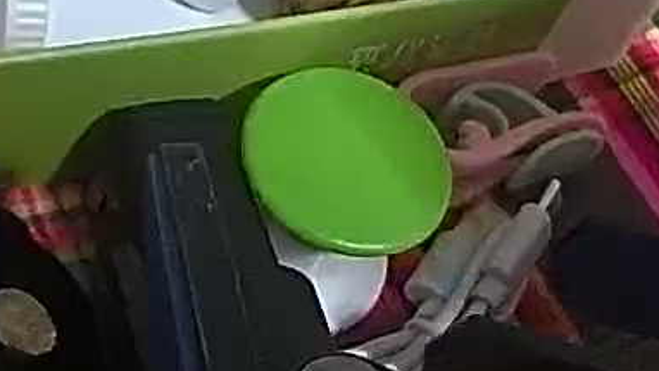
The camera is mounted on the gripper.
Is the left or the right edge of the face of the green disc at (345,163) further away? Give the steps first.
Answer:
Normal (right, down, forward): [0.35, -0.53, -0.77]
Result: the right edge
